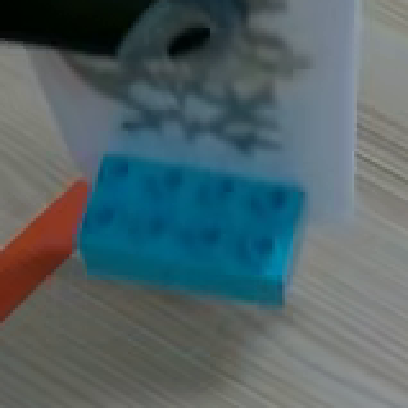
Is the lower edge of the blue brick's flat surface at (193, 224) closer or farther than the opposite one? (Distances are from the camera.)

closer

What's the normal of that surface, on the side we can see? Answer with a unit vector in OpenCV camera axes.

[-0.10, -0.51, -0.86]

